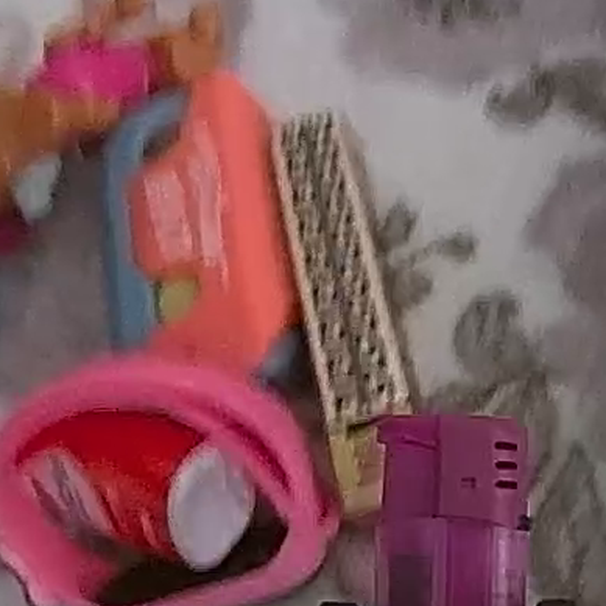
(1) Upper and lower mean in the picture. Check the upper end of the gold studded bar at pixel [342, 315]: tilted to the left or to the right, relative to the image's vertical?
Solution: left
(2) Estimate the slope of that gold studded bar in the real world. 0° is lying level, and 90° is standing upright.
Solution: 0°
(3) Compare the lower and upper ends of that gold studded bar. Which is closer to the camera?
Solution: lower
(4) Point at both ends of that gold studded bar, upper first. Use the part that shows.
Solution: [312, 112] and [374, 518]
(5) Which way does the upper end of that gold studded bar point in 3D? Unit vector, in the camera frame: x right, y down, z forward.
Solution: [-0.12, -0.89, 0.45]
